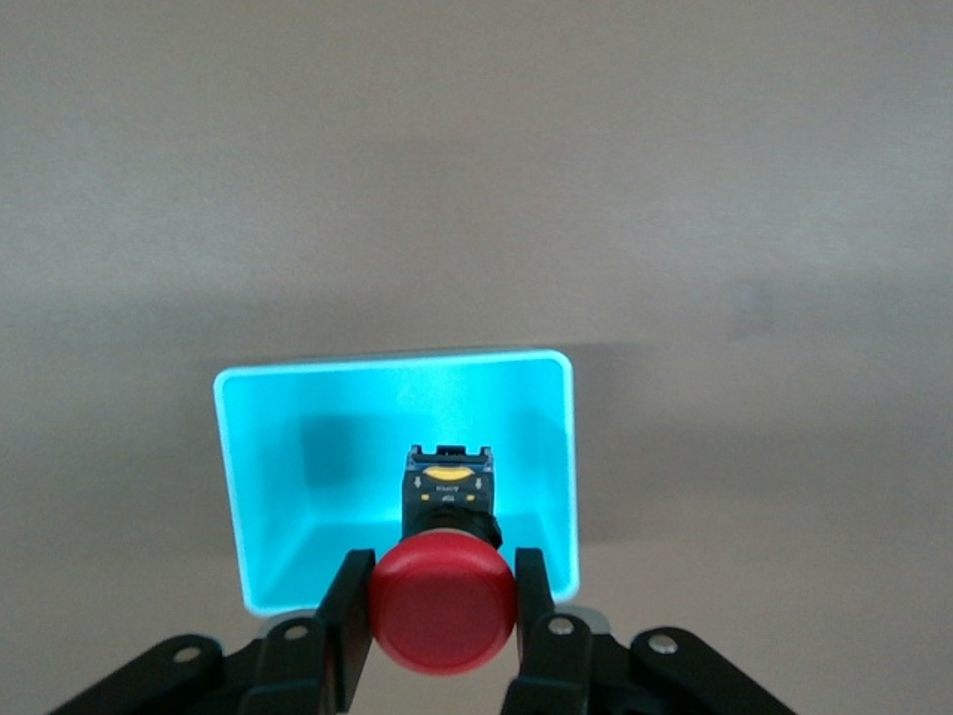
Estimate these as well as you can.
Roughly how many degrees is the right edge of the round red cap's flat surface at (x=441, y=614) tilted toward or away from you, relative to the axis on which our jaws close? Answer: Away by 1°.
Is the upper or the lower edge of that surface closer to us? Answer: Upper.
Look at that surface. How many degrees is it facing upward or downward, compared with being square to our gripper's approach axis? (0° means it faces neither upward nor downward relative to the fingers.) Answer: Down by 5°.
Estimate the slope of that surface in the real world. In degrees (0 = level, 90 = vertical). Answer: 1°.
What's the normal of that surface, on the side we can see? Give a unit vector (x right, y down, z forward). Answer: x=0.01, y=0.16, z=-0.99
